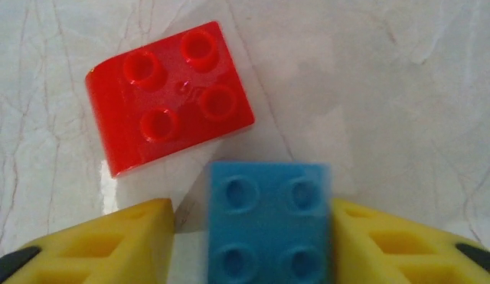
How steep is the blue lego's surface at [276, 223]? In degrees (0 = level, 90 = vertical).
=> 4°.
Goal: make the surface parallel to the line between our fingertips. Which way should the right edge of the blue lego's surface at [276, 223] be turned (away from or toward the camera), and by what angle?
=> Turn it toward the camera by 4°.
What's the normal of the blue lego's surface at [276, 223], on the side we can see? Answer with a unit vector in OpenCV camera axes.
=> [0.07, 0.00, -1.00]
